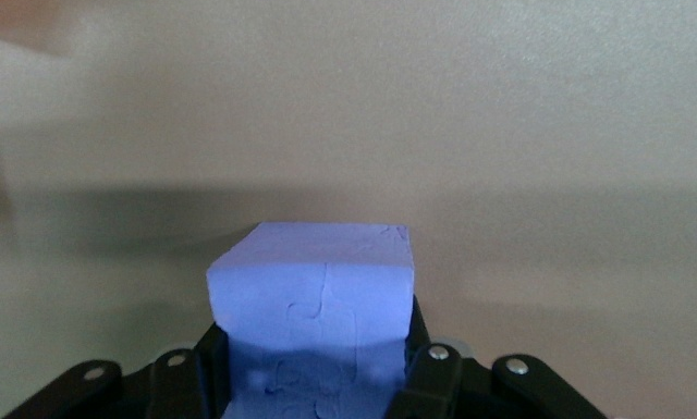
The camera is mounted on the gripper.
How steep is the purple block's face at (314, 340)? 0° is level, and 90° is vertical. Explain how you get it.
Normal (right, down, forward): (-0.08, 0.21, -0.97)
Up: (-0.11, 0.20, -0.97)
Result: 2 degrees
